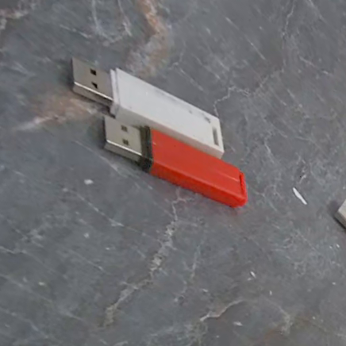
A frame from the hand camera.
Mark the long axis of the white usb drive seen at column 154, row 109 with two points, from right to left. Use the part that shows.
column 225, row 140 and column 71, row 73
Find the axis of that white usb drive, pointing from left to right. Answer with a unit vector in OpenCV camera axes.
[0.95, 0.23, 0.23]
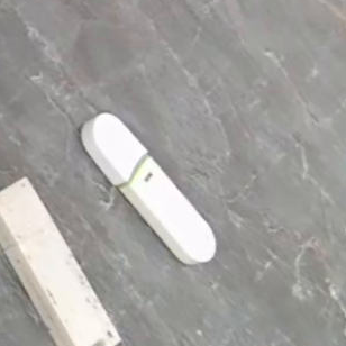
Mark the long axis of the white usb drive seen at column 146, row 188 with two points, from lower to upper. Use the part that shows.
column 207, row 261 and column 90, row 120
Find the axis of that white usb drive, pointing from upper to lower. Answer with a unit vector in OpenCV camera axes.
[0.59, 0.76, 0.29]
